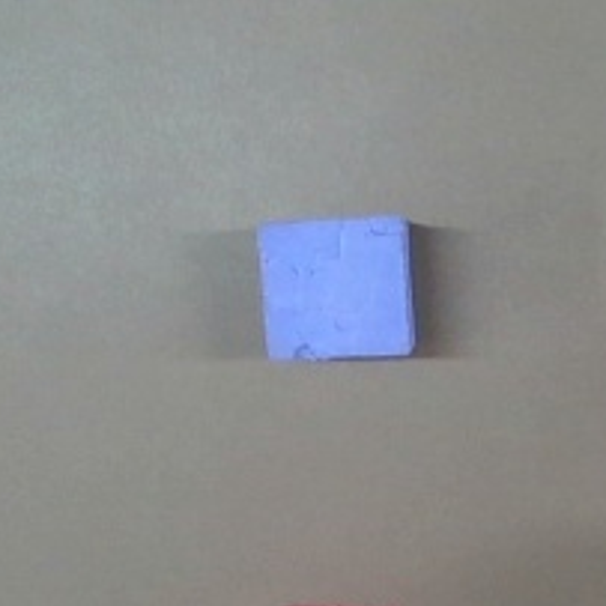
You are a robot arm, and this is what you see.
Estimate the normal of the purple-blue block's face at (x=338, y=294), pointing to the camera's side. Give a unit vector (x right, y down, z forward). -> (-0.06, -0.01, -1.00)
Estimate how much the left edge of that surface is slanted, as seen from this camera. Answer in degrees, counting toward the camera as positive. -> -2
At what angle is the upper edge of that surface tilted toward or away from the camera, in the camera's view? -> away by 1 degree
